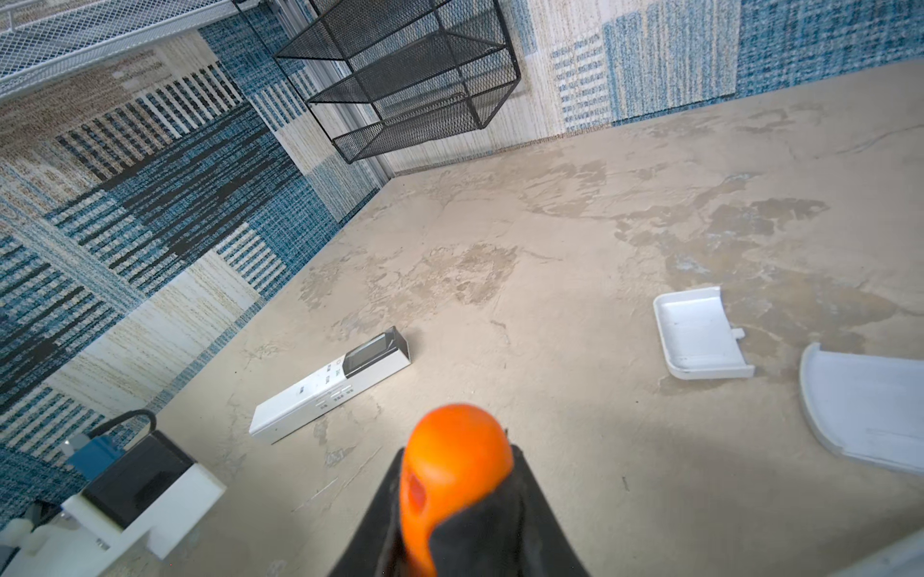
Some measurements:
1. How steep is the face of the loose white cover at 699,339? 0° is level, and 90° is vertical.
3 degrees
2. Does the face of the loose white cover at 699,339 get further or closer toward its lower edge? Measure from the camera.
closer
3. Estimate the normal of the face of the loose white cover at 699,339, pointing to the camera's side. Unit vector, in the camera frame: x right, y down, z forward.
[-0.44, -0.66, -0.61]
